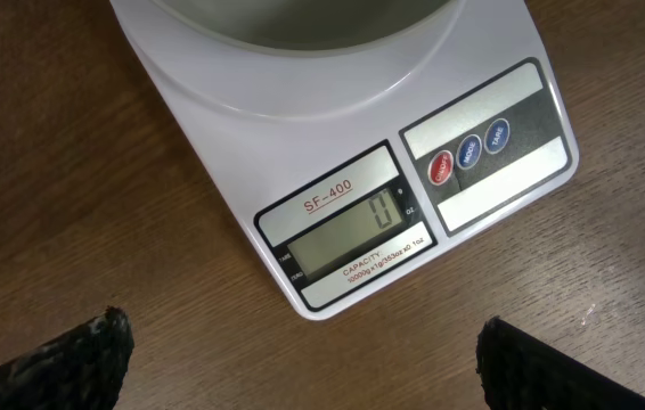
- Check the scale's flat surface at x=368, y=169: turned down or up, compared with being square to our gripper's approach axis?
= Up.
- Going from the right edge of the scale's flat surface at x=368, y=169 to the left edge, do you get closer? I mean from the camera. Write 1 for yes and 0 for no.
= 1
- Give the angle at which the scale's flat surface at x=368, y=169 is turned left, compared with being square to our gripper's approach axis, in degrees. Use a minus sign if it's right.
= -6
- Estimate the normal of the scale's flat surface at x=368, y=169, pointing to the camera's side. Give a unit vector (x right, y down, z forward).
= (0.13, 0.21, -0.97)
